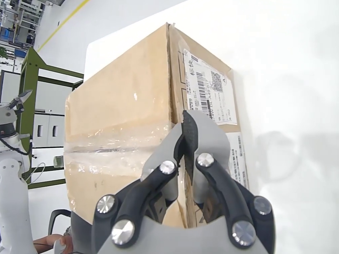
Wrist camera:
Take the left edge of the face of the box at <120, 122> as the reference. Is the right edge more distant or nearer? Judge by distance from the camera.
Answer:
Nearer
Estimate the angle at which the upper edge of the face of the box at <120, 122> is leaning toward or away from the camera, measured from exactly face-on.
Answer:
Away from the camera by 4°
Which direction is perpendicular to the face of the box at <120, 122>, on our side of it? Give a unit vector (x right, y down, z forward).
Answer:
(-0.69, -0.01, -0.72)
